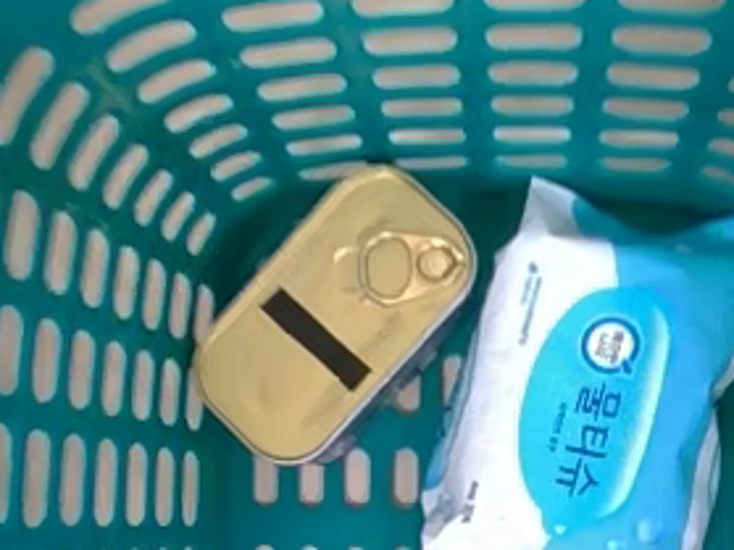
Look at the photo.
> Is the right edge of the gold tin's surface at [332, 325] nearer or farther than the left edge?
Nearer
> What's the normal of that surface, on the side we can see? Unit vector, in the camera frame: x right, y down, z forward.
[-0.13, -0.25, -0.96]
